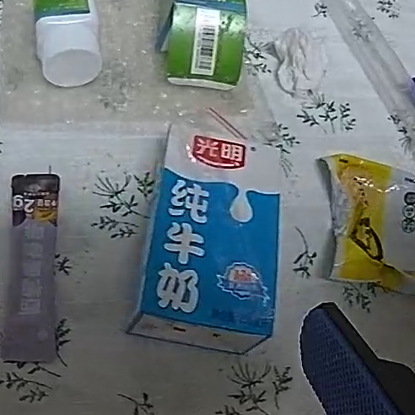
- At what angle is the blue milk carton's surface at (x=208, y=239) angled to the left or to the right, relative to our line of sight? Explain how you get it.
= Normal (right, down, forward): (0.29, -0.47, -0.83)
Result: To the right by 19 deg
